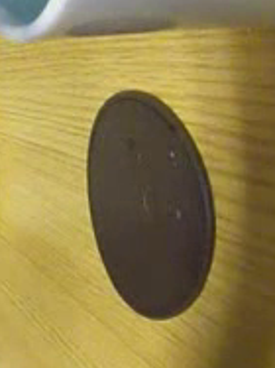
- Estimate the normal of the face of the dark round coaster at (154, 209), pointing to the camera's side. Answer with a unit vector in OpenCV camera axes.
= (-0.86, 0.14, -0.49)
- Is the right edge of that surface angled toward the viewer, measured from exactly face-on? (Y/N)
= Y
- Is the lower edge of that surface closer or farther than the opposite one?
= farther
